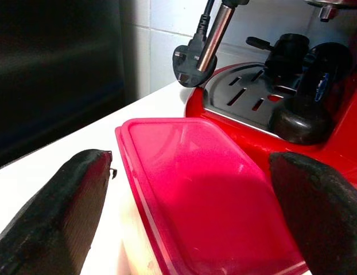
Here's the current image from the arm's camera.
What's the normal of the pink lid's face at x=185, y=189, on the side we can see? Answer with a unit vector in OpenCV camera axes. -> [0.21, -0.79, -0.57]
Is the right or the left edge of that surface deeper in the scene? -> The right edge
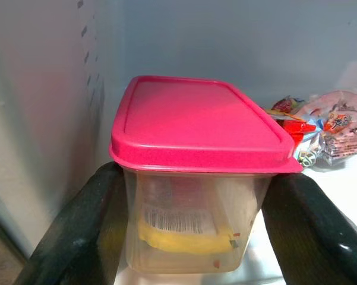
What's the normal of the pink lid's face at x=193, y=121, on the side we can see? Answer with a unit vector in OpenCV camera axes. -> [0.09, -0.89, -0.46]
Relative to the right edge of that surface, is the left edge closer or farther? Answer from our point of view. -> Closer
